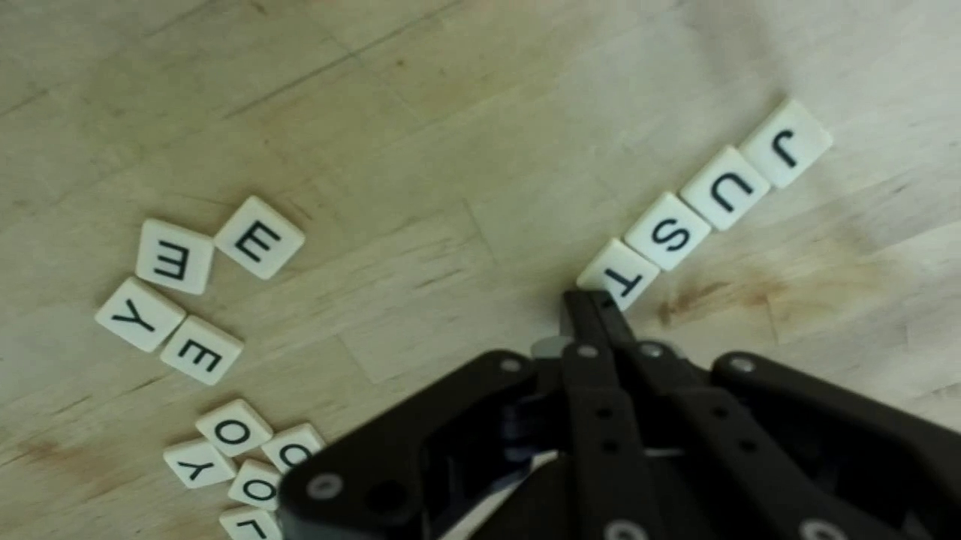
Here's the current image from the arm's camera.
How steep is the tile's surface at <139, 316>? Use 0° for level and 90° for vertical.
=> 1 degree.
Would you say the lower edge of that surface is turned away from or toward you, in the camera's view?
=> Away.
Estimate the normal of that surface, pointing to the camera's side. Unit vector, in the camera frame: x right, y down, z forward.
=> [0.06, 0.45, -0.89]
